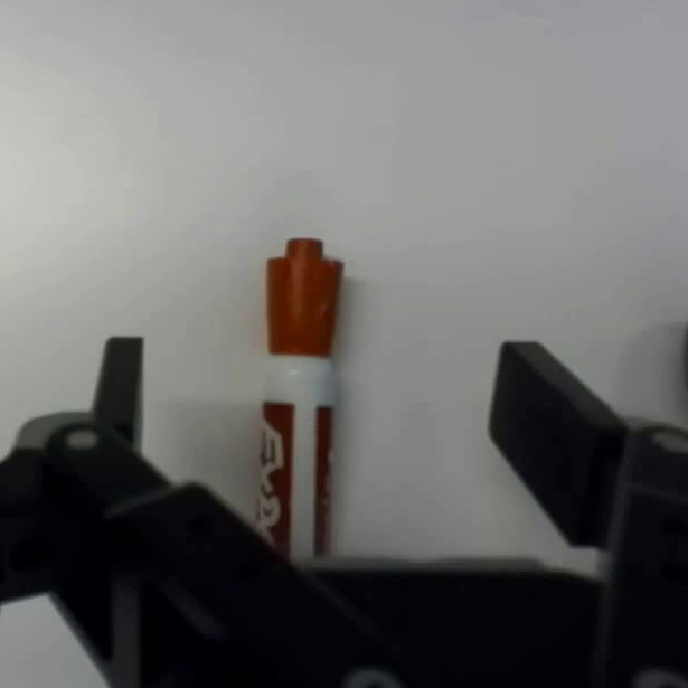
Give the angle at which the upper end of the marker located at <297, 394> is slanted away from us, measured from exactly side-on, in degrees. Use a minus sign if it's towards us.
3

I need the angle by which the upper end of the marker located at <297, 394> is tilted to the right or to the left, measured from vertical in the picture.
3 degrees right

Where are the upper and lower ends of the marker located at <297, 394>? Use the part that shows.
<307, 238> and <288, 557>

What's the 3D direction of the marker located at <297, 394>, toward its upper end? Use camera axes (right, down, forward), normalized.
x=0.06, y=-0.99, z=0.12

